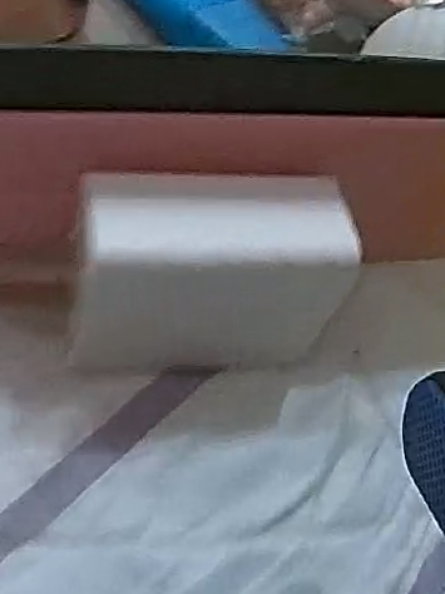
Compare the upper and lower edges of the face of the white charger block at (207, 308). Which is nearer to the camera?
the upper edge

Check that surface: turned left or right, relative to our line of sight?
right

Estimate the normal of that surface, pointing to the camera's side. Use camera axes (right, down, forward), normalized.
x=0.19, y=0.79, z=-0.58

